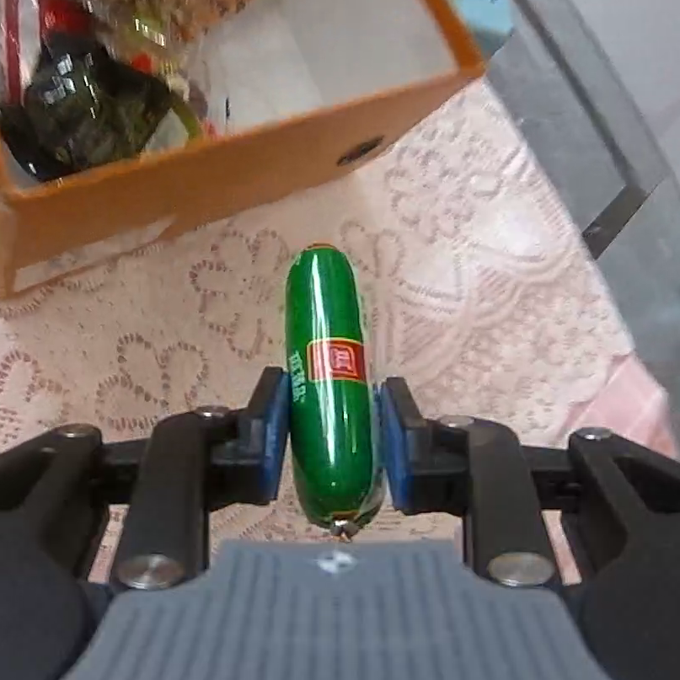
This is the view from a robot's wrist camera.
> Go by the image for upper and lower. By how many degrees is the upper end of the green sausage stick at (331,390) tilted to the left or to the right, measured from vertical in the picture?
left by 6 degrees
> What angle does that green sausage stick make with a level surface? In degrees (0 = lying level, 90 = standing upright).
16 degrees
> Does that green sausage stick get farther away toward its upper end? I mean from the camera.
yes
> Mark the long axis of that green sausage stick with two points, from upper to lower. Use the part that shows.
(316,244) and (346,535)
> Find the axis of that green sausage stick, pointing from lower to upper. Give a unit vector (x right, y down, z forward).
[-0.10, -0.89, 0.45]
